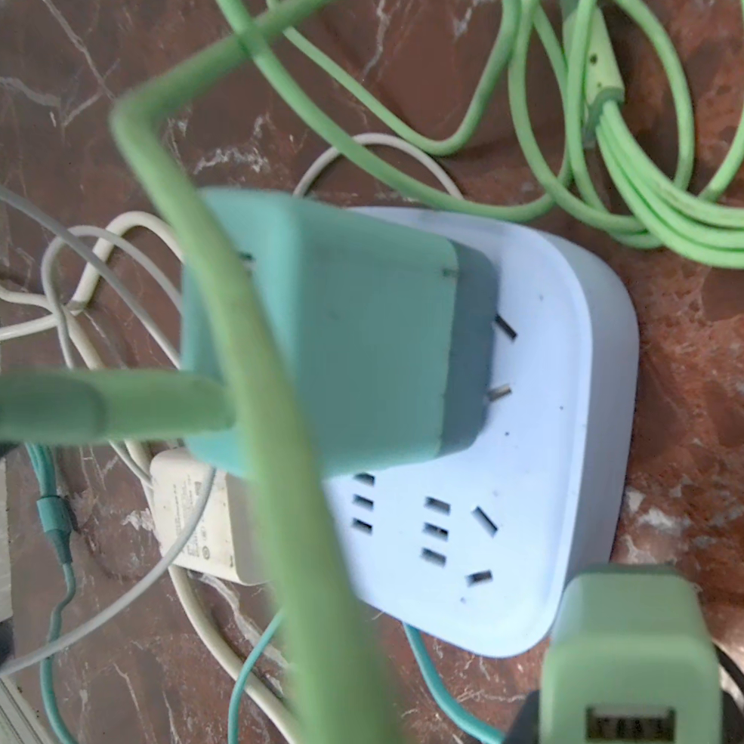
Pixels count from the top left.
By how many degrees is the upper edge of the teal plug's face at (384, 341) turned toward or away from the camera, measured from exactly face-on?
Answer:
toward by 10 degrees
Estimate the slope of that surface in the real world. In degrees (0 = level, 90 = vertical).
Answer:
86 degrees
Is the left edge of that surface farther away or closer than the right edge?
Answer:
closer
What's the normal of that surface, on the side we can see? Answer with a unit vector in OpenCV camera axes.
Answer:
[0.65, 0.16, -0.74]
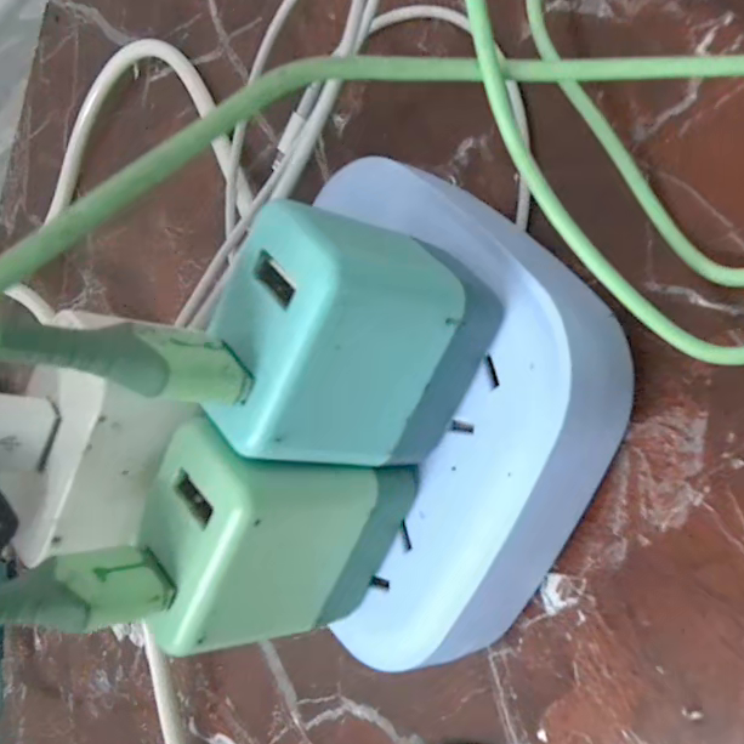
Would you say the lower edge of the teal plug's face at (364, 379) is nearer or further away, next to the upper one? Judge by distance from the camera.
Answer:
further away
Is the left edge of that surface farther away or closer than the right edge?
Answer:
closer
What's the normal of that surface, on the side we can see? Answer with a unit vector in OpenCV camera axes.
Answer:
[0.47, 0.57, -0.67]
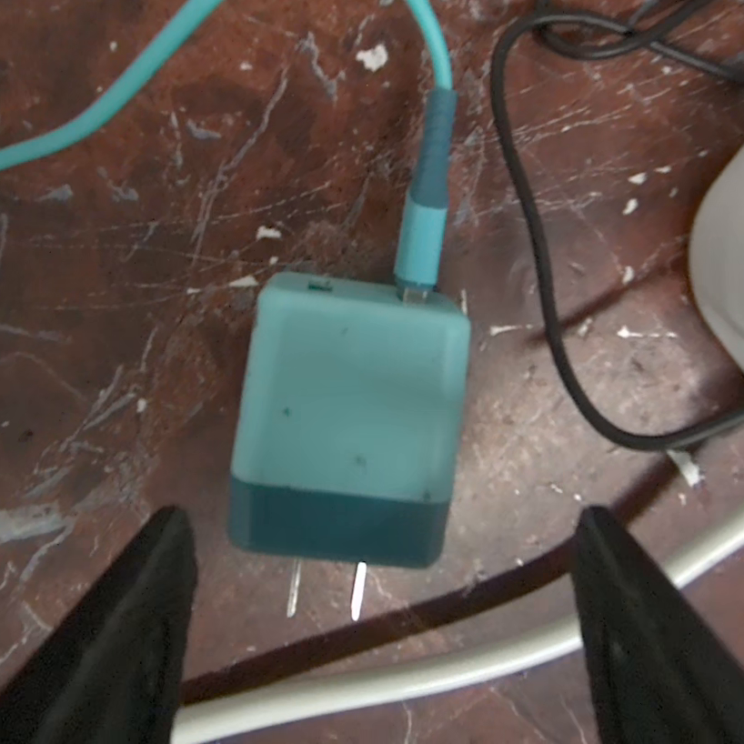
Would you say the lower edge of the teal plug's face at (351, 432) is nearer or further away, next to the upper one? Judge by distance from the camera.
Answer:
further away
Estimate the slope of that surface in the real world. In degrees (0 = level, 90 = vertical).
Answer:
3 degrees
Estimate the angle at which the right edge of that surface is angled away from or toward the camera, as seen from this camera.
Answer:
away by 1 degree
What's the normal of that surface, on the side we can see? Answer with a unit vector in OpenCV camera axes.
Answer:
[0.05, 0.26, -0.96]
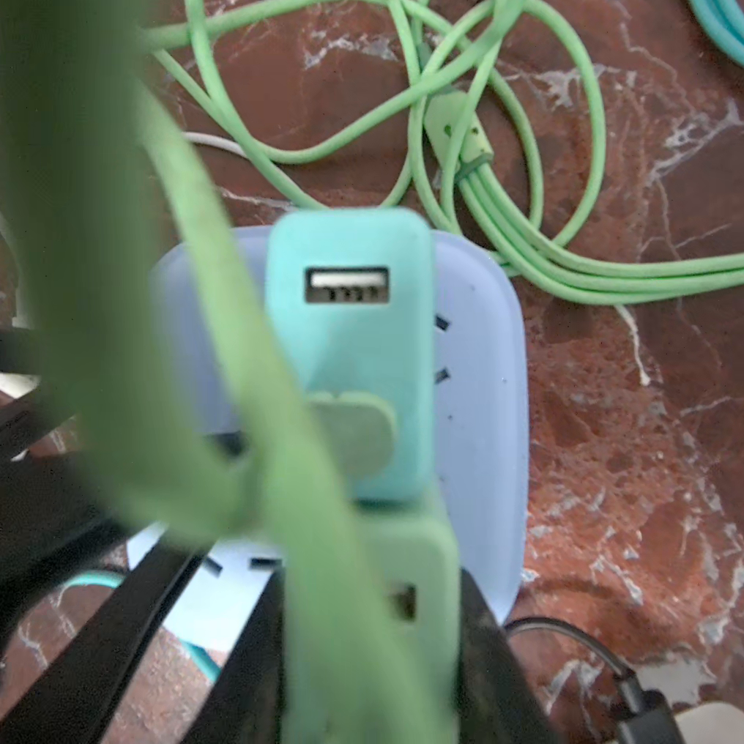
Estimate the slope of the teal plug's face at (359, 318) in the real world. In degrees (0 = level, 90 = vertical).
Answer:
4 degrees
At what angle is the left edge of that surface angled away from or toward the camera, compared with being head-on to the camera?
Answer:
away by 4 degrees
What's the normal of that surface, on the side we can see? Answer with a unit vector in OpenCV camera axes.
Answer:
[-0.04, 0.00, -1.00]
